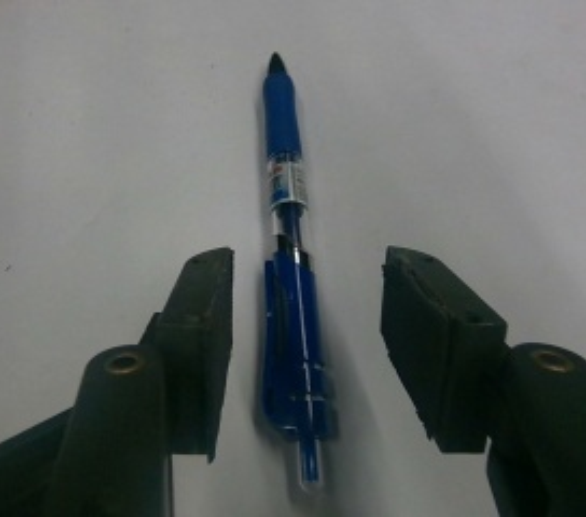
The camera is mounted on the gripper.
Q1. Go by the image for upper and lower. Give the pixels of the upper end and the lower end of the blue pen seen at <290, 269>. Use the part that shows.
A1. <278, 54> and <301, 490>

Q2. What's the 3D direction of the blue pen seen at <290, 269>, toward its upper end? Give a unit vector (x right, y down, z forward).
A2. (-0.05, -0.90, 0.44)

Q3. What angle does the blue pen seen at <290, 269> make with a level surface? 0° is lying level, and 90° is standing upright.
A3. 3 degrees.

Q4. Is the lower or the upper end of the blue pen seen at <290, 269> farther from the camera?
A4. The upper end.

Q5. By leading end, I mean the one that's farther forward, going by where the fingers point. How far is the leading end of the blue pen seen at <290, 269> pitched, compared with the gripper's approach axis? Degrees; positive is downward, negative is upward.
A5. -46

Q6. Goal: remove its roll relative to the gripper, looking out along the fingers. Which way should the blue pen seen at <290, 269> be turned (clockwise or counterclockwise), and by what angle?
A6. Turn it 2 degrees clockwise.

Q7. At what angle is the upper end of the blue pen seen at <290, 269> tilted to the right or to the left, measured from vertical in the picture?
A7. 3 degrees to the left.

